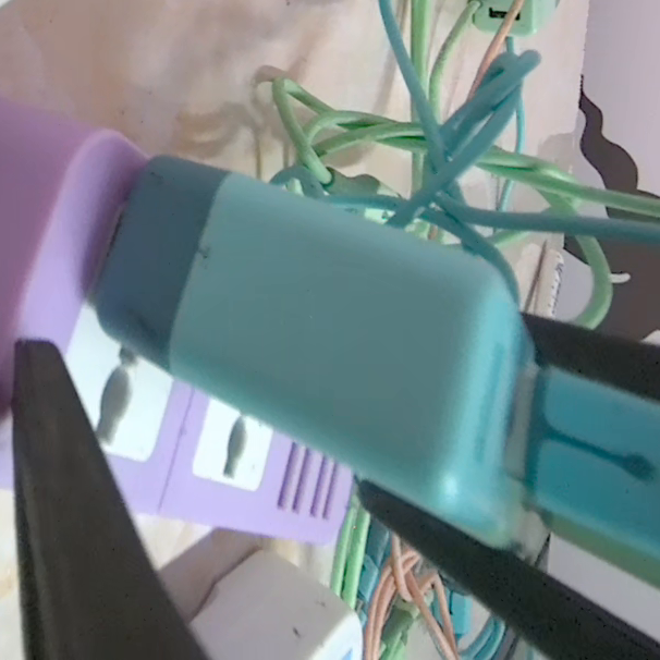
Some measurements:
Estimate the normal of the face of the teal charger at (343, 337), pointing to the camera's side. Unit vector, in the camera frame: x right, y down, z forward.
[-0.10, -0.09, -0.99]
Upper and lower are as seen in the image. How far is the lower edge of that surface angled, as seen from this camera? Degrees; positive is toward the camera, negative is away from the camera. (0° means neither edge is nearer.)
5
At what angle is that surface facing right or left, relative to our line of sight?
Left by 5°.
